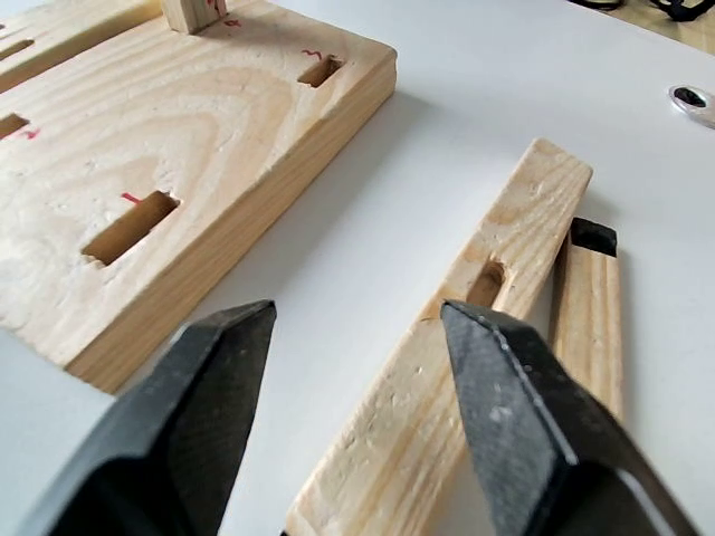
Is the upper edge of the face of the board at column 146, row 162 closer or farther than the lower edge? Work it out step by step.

Normal (right, down, forward): (0.06, -0.53, -0.84)
Result: farther

